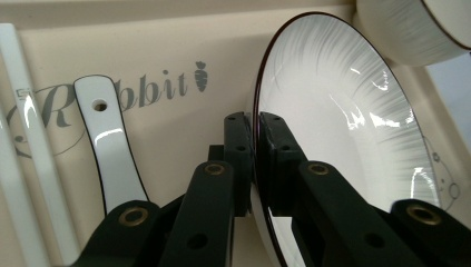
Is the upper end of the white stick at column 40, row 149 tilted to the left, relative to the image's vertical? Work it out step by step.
Ends: upper column 3, row 24; lower column 72, row 262
Result: yep

